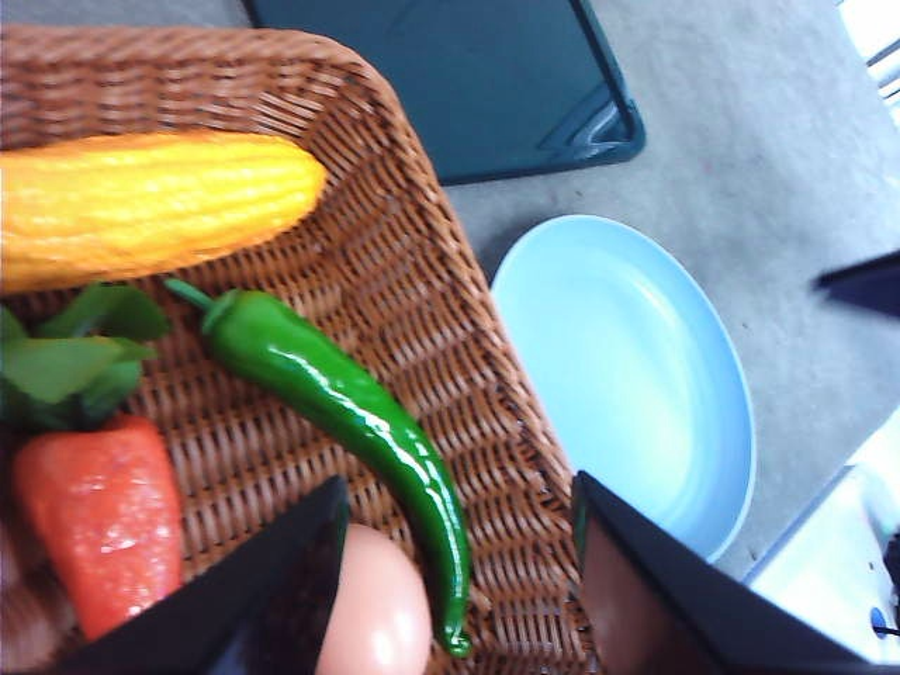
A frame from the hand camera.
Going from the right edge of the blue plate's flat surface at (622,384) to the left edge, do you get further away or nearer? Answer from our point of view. nearer
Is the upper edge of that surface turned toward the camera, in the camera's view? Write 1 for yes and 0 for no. 0
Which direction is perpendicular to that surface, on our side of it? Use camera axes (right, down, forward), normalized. [0.51, -0.31, -0.80]
